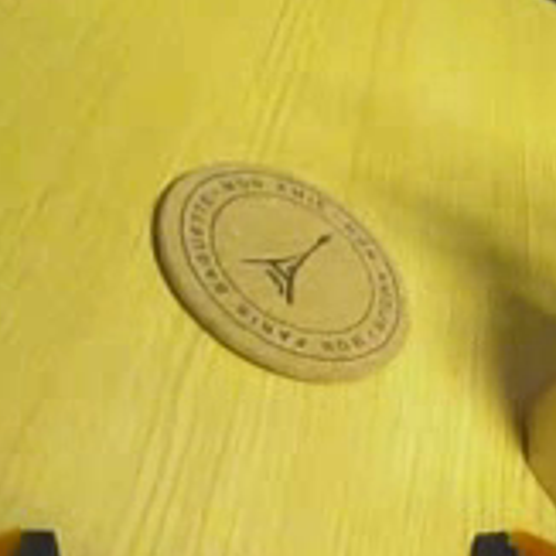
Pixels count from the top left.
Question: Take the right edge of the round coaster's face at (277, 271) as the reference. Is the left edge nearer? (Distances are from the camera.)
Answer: yes

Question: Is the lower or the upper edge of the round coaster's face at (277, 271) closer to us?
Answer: lower

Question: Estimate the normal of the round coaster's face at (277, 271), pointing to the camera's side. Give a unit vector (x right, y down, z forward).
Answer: x=0.48, y=-0.56, z=-0.67

